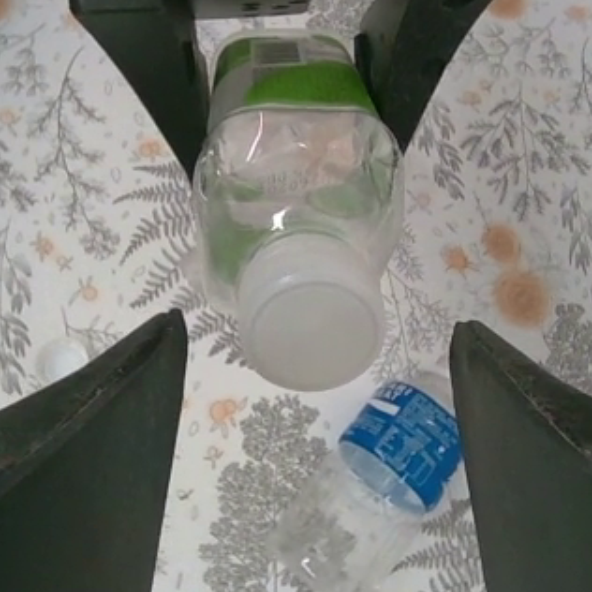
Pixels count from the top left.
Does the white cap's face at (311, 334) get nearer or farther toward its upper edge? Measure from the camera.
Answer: nearer
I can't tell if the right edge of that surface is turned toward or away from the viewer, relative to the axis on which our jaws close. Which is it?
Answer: away from the viewer
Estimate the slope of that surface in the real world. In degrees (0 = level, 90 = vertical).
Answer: 47 degrees
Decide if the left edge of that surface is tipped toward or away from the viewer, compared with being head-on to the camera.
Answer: toward the viewer
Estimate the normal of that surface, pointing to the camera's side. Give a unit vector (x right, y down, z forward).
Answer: [0.11, 0.50, -0.86]
